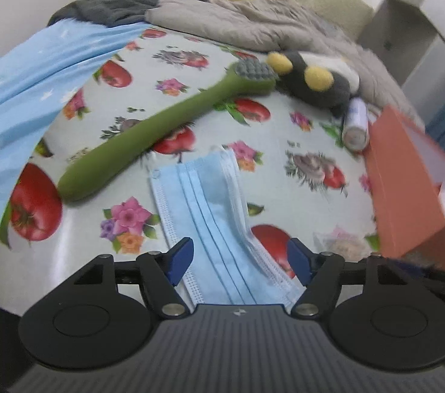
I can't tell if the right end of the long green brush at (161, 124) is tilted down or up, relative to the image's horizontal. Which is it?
up
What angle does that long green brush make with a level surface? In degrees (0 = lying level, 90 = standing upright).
0 deg
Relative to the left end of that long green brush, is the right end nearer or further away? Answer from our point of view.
further away
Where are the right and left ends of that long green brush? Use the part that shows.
(273, 67) and (61, 198)
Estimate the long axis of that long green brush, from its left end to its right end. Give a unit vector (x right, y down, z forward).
x=0.52, y=-0.62, z=0.59
